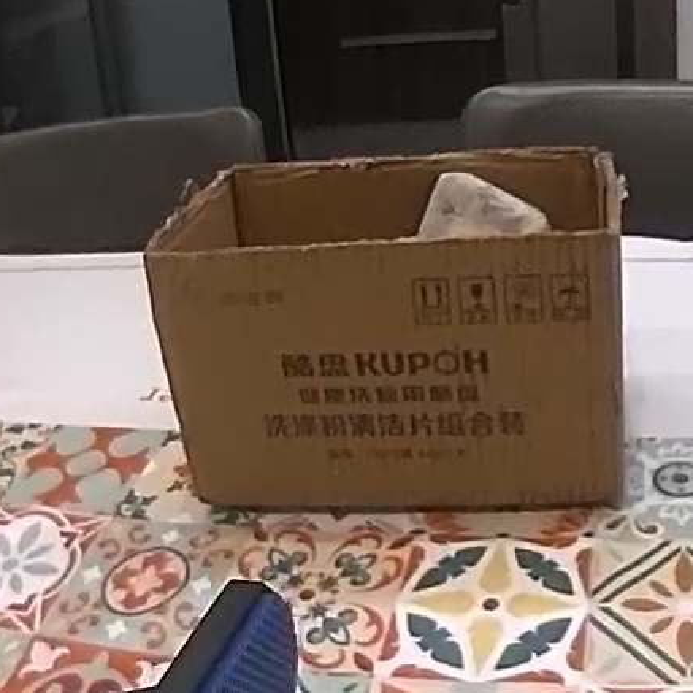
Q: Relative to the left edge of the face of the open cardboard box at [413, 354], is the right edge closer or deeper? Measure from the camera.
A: closer
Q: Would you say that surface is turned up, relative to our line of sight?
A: no
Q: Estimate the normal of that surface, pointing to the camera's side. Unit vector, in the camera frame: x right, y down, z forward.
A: [-0.21, 0.47, -0.86]
